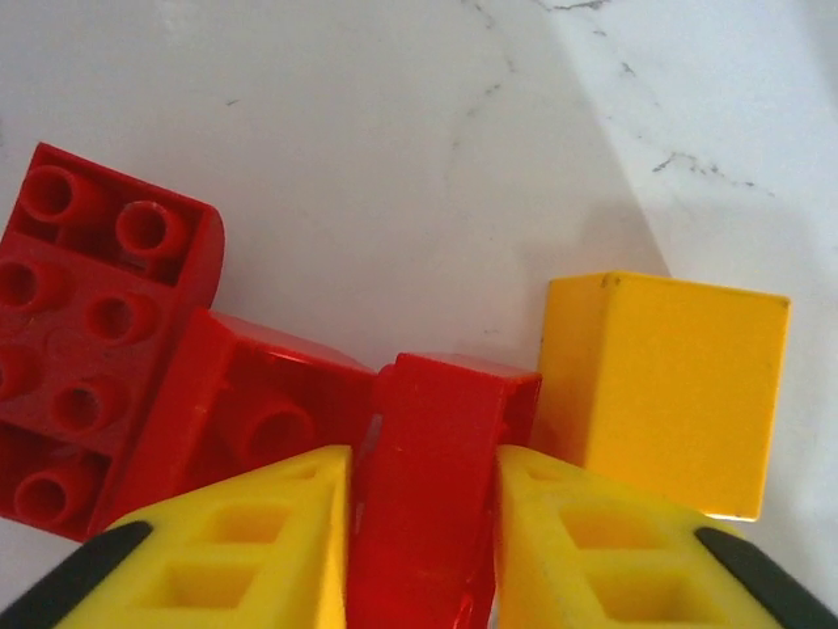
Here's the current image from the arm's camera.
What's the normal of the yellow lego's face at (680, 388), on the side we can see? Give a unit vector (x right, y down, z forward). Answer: (0.06, 0.01, -1.00)
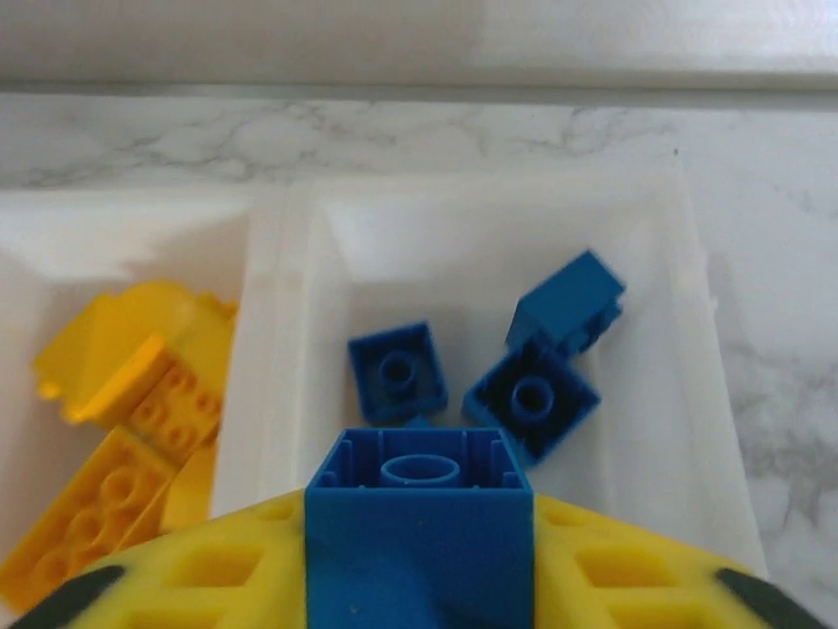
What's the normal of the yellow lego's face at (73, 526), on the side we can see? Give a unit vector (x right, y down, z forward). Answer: (0.01, -0.32, -0.95)
